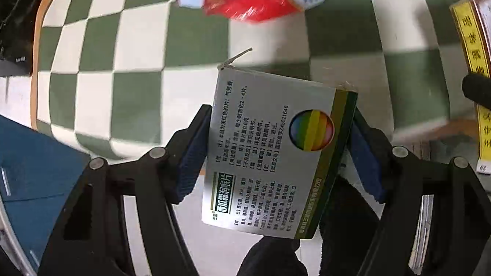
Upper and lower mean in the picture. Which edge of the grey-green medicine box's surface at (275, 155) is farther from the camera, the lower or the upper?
Lower
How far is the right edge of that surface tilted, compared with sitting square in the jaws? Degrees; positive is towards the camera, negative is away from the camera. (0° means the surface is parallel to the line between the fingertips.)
-1
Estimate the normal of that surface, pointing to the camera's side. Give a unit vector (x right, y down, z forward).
(-0.11, 0.27, -0.96)
